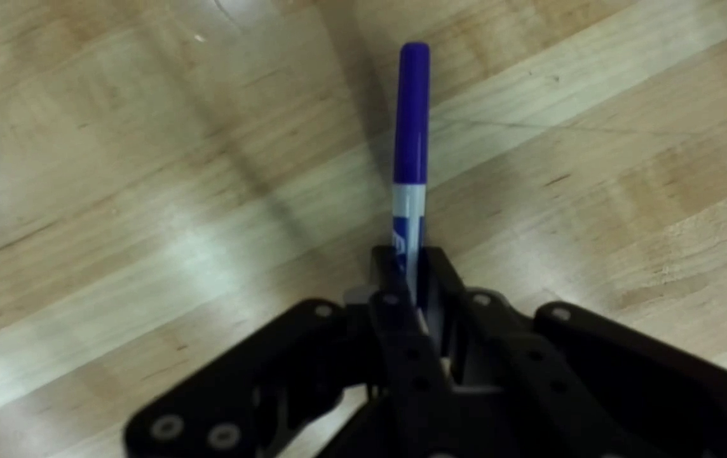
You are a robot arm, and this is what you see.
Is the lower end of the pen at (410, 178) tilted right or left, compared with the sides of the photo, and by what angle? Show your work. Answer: Ends: lower (404, 304); upper (415, 42)
Result: left by 2 deg
